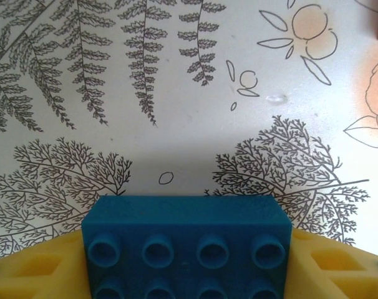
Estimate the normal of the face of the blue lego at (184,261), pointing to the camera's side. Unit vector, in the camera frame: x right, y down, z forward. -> (0.00, 0.22, -0.98)
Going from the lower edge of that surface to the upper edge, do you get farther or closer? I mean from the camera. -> Closer
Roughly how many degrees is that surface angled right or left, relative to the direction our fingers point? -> Left by 1 deg
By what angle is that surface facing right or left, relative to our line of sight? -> Left by 1 deg
